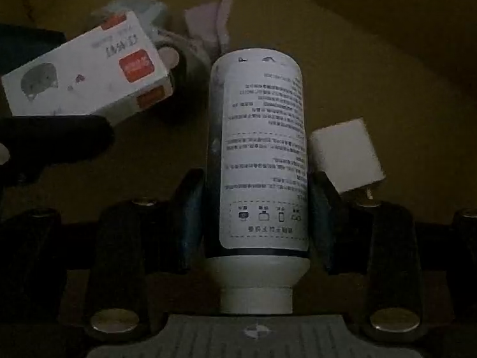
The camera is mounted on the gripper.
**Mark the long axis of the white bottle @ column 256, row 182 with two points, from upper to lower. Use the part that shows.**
column 254, row 48 and column 257, row 314

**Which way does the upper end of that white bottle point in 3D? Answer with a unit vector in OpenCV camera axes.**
[0.00, -0.96, 0.26]

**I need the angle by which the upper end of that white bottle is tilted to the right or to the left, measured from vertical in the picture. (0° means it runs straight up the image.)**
1° left.

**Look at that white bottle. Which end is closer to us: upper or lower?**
Lower.

